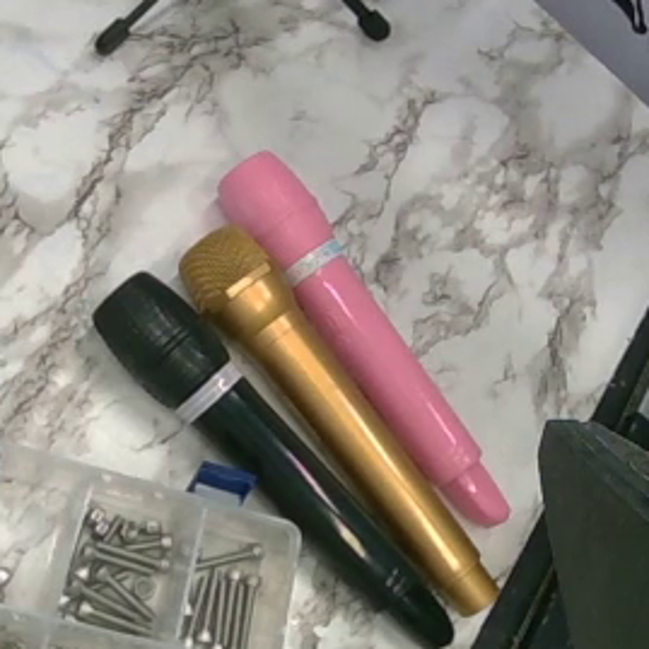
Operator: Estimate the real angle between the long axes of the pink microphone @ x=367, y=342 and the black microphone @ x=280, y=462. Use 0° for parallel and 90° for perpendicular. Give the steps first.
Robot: Ends: upper x=240, y=163; lower x=497, y=525
Axis, lower to upper (right, down, forward): x=-0.58, y=-0.82, z=-0.01
Other ends: upper x=118, y=287; lower x=449, y=643
Other axis, lower to upper: x=-0.67, y=-0.74, z=-0.11
Result: 9 degrees.
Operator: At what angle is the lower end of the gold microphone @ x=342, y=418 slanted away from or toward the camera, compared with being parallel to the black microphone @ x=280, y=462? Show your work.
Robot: Ends: lower x=486, y=606; upper x=204, y=237
Axis, upper to lower (right, down, forward): x=0.61, y=0.79, z=0.04
Other ends: lower x=449, y=643; upper x=118, y=287
Other axis, upper to lower: x=0.67, y=0.74, z=0.11
Result: Toward by 4 degrees.
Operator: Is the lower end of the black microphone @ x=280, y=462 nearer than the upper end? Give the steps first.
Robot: Ends: lower x=449, y=643; upper x=118, y=287
Axis, upper to lower (right, down, forward): x=0.67, y=0.74, z=0.11
Result: No.
